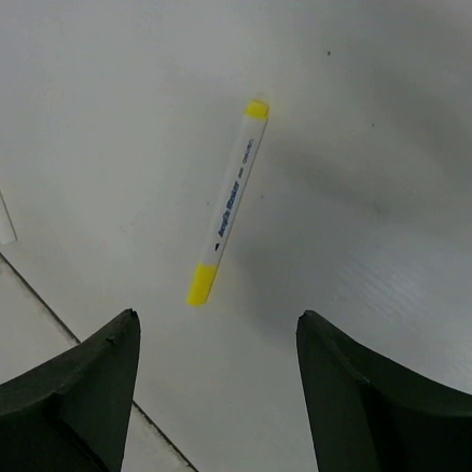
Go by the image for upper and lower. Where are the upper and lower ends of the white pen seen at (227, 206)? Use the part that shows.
(261, 101) and (194, 306)
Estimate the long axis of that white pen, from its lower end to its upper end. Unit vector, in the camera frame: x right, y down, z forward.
[0.30, -0.87, -0.40]
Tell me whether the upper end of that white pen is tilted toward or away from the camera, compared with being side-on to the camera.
Toward the camera.
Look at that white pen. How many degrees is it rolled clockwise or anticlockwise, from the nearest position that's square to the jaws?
18 degrees clockwise.
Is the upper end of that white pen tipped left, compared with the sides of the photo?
No.
